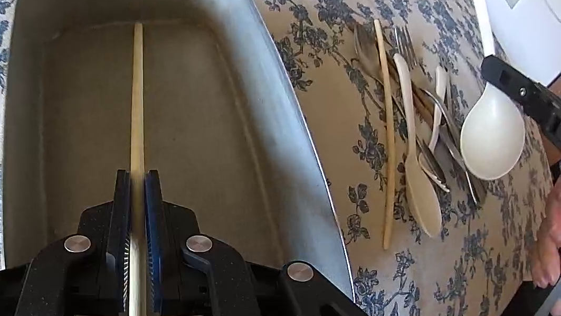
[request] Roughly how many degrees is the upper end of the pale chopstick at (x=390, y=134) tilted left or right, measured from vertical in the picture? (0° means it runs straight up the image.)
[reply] Left by 2°.
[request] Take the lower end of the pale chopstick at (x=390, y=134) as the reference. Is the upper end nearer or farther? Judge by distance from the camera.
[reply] Farther.
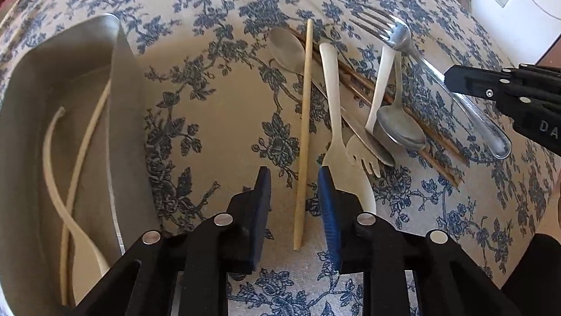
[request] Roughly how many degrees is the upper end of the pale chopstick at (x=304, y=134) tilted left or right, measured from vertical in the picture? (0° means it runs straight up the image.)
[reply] Right by 3°.
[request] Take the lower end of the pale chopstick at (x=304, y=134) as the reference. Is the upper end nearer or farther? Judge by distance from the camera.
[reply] Farther.
